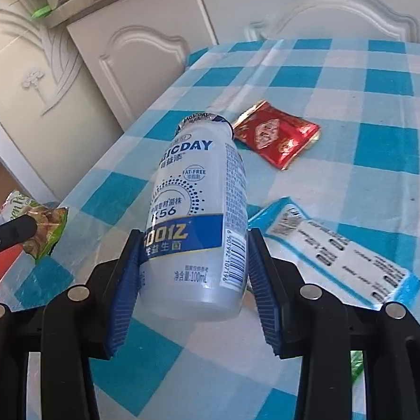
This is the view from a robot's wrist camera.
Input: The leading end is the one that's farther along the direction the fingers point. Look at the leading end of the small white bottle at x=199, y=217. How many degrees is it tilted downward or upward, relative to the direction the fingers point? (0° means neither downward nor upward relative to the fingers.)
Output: 35 degrees upward
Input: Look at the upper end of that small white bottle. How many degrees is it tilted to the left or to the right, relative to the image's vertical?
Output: 4 degrees to the right
